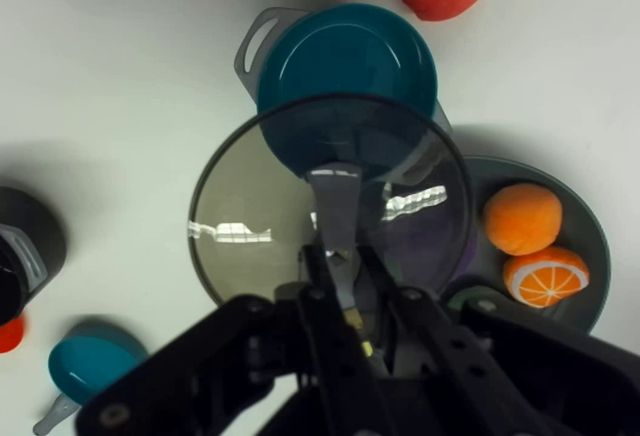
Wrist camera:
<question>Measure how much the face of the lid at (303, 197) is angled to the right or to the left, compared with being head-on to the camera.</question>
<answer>to the right by 2 deg</answer>
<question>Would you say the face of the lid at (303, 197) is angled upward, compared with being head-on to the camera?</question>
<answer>no</answer>
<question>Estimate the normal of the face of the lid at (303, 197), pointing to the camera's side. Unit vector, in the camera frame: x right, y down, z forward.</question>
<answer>[0.07, 0.27, -0.96]</answer>
